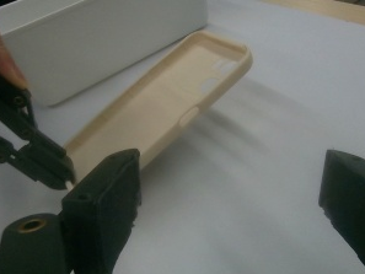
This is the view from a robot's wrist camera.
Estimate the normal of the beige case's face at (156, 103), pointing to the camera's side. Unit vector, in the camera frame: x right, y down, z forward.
x=-0.43, y=-0.55, z=-0.71

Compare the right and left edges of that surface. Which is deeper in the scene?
the left edge

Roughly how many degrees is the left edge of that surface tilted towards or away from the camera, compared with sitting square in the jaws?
22 degrees away from the camera

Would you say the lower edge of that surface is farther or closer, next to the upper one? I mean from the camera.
closer

